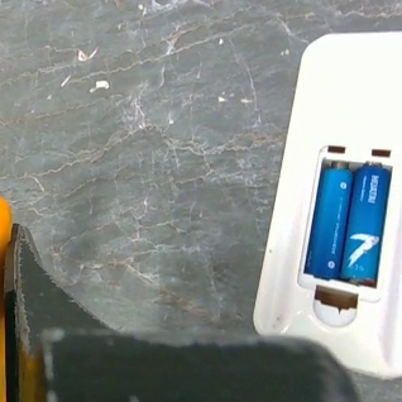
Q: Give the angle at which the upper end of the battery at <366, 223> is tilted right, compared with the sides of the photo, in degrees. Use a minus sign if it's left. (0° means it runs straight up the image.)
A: 8
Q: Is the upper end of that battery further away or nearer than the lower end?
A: Further away.
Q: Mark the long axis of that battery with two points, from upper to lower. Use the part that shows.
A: <374, 164> and <358, 282>
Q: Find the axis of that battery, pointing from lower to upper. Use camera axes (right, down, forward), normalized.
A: (0.19, -0.94, 0.28)
